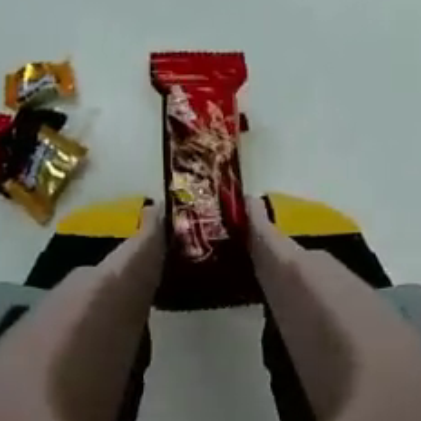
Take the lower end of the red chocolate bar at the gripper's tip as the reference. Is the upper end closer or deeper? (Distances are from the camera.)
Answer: deeper
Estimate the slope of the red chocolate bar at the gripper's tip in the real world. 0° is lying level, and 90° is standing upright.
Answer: 1°
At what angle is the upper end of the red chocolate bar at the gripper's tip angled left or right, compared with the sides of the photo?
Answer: 4° left
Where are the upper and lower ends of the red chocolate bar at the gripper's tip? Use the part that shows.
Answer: (195, 51) and (211, 308)
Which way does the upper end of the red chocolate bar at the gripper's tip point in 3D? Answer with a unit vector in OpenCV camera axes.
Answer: x=-0.07, y=-0.98, z=0.20
